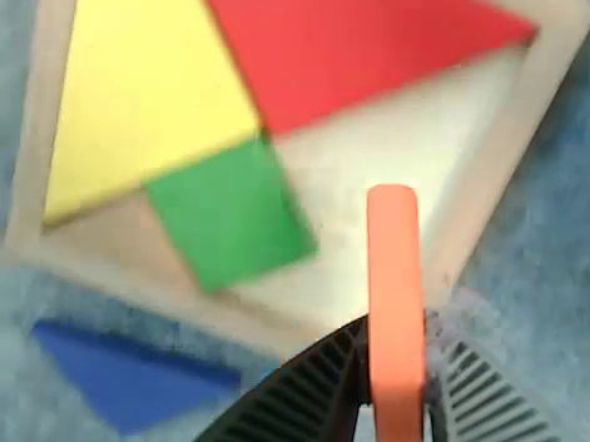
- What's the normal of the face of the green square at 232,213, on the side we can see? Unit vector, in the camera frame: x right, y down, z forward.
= (-0.24, 0.36, -0.90)
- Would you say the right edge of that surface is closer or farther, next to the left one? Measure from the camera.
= Closer.
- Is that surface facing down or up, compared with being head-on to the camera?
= Down.
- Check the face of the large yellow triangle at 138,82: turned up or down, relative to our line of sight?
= Down.
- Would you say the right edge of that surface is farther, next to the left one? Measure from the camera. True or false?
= False.
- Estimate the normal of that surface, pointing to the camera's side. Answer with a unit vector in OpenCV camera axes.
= (-0.24, 0.34, -0.91)
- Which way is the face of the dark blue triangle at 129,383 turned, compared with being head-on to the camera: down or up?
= Down.
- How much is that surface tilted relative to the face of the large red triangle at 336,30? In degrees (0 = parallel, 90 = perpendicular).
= 2 degrees.
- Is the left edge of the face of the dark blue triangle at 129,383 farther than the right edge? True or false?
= True.
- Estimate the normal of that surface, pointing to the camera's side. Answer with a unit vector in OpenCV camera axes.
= (-0.21, 0.37, -0.91)
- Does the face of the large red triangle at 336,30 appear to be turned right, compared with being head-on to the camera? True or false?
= False.
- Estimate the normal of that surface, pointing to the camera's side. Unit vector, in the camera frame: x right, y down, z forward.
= (-0.24, 0.34, -0.91)
